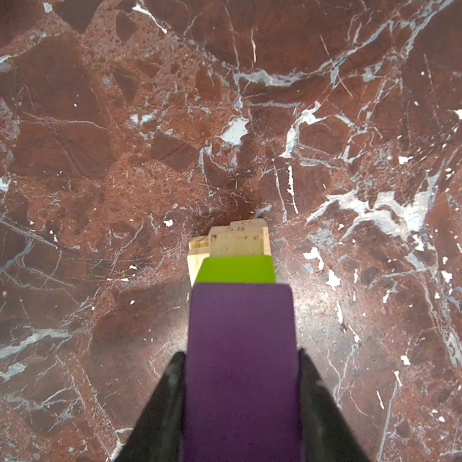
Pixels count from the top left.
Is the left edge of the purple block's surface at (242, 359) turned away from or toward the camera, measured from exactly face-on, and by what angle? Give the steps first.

Normal (right, down, forward): [-0.06, -0.36, -0.93]
Result: away from the camera by 2°

